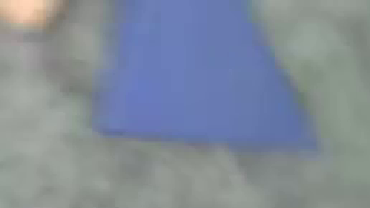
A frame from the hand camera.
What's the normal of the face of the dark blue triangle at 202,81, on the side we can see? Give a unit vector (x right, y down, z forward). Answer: [0.39, 0.13, -0.91]
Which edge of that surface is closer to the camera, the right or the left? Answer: Left
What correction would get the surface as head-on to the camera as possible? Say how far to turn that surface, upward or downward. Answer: Turn it 7 degrees up
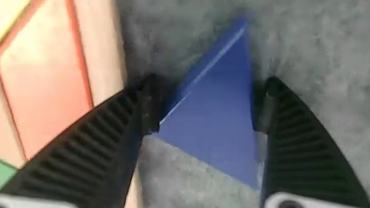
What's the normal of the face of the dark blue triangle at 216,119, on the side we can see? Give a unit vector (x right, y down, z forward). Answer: [-0.02, 0.62, -0.79]
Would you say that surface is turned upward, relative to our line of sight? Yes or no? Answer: No
